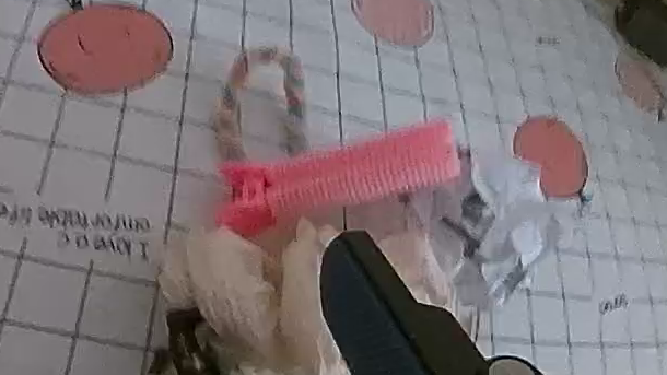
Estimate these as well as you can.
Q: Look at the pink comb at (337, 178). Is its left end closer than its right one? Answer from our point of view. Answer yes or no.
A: No.
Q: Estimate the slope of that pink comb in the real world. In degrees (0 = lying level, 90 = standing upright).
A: 39 degrees.
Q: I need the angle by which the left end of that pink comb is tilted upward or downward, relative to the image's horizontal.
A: 14 degrees down.
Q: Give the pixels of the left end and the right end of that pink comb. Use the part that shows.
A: (215, 206) and (456, 145)
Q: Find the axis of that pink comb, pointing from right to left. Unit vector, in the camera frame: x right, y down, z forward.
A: [-0.96, 0.22, 0.14]
